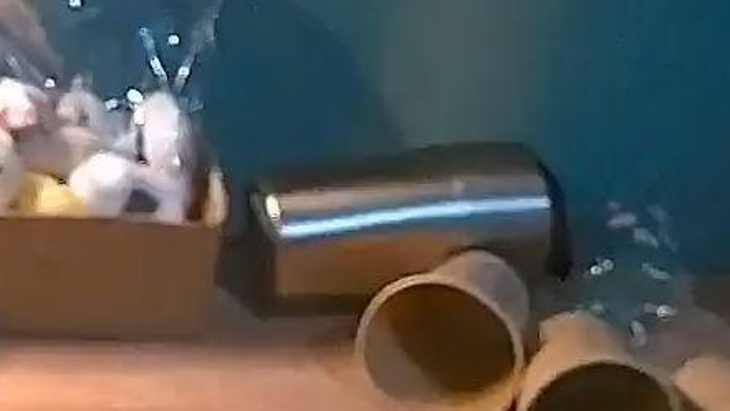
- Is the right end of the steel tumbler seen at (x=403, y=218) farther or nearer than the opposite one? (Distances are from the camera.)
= Farther.
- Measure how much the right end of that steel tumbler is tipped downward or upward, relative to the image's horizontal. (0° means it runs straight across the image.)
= Up by 13 deg.
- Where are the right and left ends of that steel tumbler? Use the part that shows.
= (x=561, y=182) and (x=246, y=257)
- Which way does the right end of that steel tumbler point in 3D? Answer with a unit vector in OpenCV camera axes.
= x=0.92, y=-0.21, z=0.32
